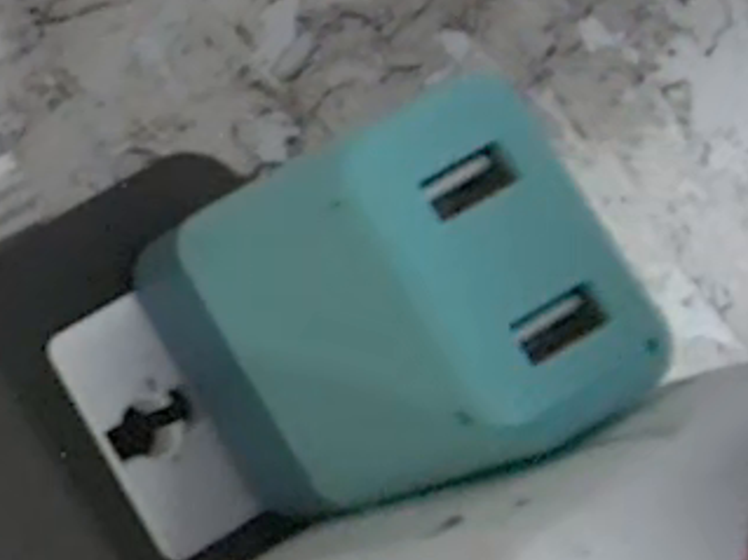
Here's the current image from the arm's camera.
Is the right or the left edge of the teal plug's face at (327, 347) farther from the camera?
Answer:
the left edge
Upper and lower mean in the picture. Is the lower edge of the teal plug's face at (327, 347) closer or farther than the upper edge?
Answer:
farther
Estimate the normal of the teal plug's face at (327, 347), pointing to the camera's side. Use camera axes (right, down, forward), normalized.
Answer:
[-0.62, 0.38, -0.68]
